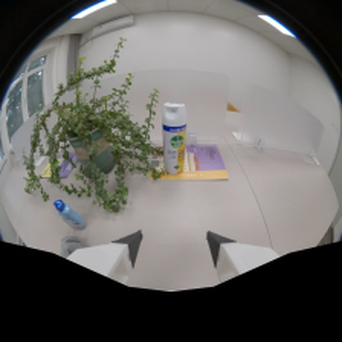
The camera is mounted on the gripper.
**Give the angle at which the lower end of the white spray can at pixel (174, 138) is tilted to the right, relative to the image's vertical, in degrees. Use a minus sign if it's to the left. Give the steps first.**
Ends: lower (174, 173); upper (174, 102)
Result: 0

